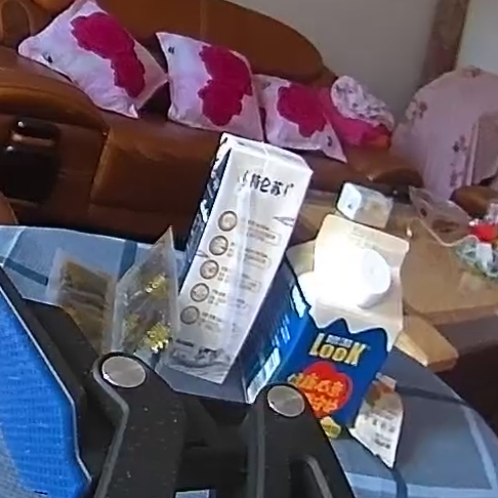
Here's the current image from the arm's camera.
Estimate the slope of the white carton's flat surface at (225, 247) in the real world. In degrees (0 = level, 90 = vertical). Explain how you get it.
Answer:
Normal (right, down, forward): x=0.13, y=0.35, z=-0.93
Up: x=0.44, y=-0.86, z=-0.27
Result: 89°.
